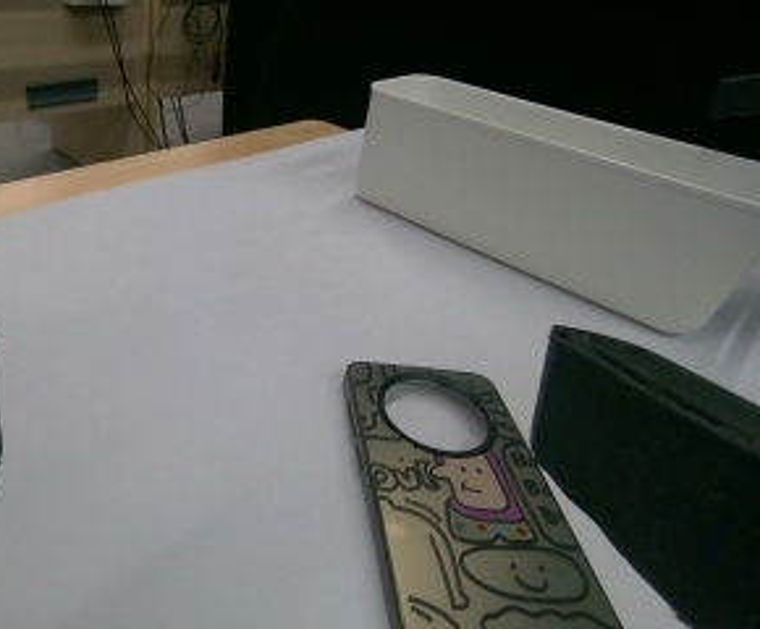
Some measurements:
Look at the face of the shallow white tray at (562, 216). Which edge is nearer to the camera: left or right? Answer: The right edge
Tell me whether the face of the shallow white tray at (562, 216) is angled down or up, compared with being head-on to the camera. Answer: Down
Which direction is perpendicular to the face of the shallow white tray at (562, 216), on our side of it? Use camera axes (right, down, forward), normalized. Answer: x=-0.54, y=0.41, z=-0.74
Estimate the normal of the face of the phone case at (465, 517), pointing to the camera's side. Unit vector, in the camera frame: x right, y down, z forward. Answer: x=0.24, y=-0.82, z=-0.52
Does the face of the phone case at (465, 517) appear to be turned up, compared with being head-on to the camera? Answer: Yes
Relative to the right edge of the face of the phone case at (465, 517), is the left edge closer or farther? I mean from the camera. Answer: Closer
